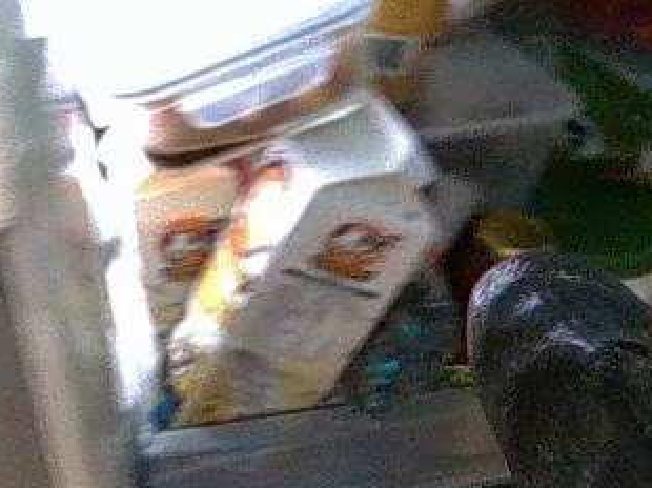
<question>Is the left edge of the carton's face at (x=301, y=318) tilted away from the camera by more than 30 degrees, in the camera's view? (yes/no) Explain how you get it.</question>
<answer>Normal (right, down, forward): (0.21, 0.55, -0.81)
Result: No</answer>
